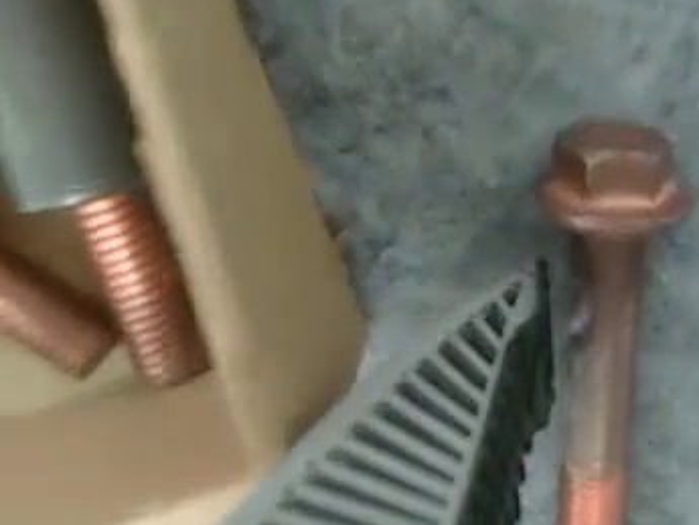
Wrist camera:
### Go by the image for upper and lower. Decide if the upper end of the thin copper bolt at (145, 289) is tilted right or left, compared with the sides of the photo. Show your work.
Ends: upper (108, 193); lower (181, 382)
Result: Left

